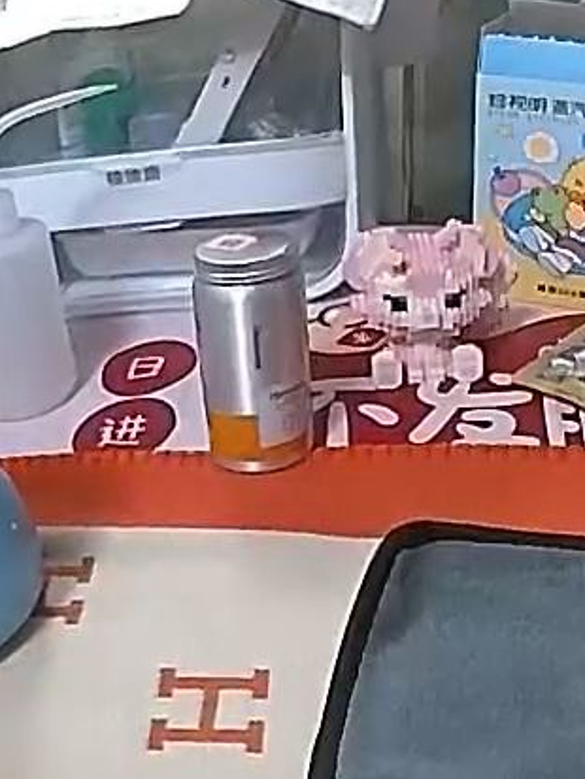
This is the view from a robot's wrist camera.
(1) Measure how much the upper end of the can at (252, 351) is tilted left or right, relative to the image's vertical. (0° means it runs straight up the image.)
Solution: left by 5 deg
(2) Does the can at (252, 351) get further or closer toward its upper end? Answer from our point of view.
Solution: closer
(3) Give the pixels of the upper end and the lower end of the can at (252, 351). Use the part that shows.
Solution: (243, 230) and (264, 473)
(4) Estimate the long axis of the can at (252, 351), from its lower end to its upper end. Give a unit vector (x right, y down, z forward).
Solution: (-0.08, -0.92, -0.39)
